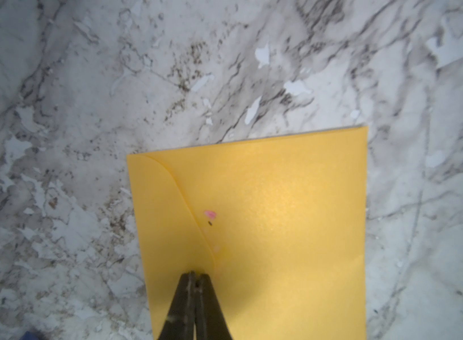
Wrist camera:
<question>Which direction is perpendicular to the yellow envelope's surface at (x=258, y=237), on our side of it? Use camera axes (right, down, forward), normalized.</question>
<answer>(0.16, 0.13, -0.98)</answer>
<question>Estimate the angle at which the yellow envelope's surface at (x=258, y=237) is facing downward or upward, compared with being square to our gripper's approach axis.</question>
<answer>Up by 19°.</answer>
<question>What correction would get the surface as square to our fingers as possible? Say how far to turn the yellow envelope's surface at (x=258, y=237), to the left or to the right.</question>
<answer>Turn it right by 2°.</answer>
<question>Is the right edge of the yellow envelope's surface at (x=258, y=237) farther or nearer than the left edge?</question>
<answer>Farther.</answer>
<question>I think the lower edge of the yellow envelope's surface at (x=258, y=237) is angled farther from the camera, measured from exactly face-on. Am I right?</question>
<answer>Yes.</answer>
